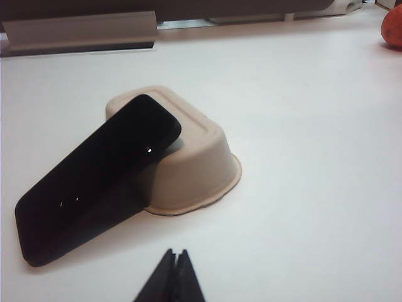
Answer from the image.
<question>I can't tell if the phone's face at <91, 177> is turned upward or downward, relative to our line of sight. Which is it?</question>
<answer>up</answer>
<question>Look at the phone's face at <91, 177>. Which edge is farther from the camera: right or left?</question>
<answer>left</answer>
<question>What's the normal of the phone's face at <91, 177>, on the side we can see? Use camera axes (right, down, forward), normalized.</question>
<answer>x=-0.38, y=-0.53, z=-0.76</answer>
